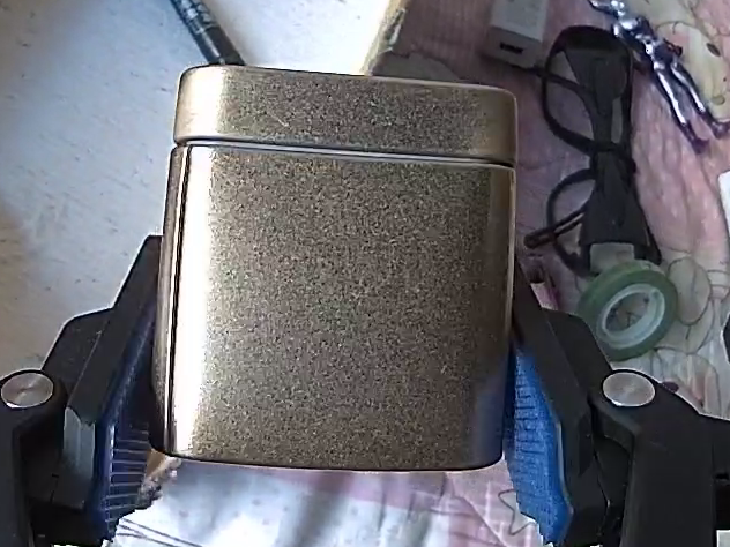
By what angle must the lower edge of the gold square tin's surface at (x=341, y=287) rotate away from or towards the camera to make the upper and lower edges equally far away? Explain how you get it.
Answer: Normal (right, down, forward): x=0.09, y=0.04, z=-1.00
Result: turn it 4° towards the camera
